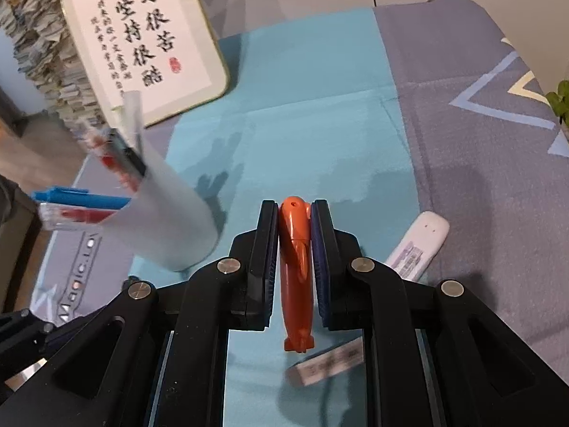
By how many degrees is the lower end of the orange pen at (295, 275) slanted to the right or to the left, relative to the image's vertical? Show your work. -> Ends: lower (299, 352); upper (292, 196)
Result: 2° to the right.
